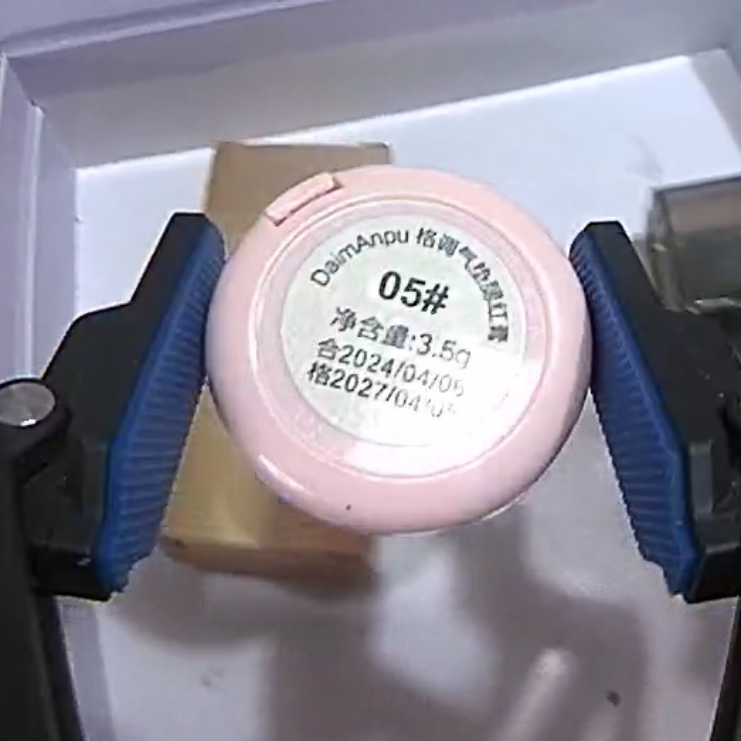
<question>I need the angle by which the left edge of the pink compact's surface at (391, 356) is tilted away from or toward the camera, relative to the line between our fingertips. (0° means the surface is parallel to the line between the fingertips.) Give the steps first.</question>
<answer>Normal (right, down, forward): x=0.02, y=-0.18, z=-0.98
Line between the fingertips: x=1.00, y=0.00, z=0.00
Result: 1 degree toward.</answer>
